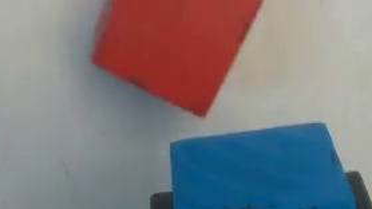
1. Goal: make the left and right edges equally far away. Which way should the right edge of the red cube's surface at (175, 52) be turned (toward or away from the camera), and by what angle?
Turn it 1 degree toward the camera
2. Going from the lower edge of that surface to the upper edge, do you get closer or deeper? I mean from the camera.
Closer
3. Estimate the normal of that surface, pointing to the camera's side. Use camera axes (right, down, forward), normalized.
x=0.02, y=0.40, z=-0.92
